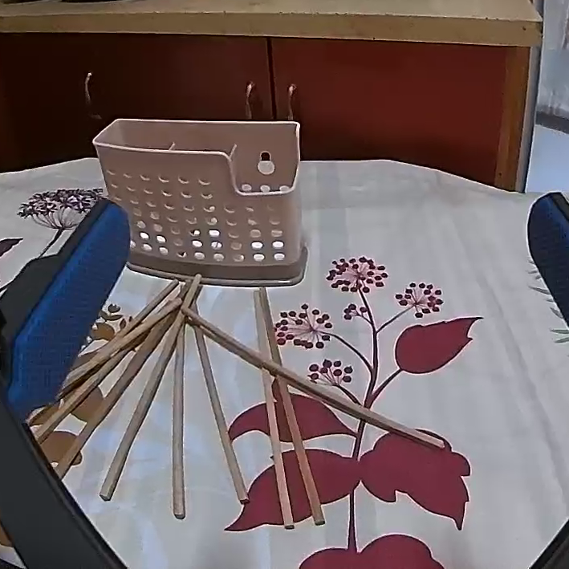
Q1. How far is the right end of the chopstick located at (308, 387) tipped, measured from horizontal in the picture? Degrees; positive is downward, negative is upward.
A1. 27

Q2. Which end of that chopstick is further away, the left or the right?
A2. The left end.

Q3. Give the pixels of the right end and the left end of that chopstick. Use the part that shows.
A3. (445, 447) and (179, 310)

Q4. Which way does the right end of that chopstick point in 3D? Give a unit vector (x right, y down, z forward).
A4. [0.78, 0.38, -0.50]

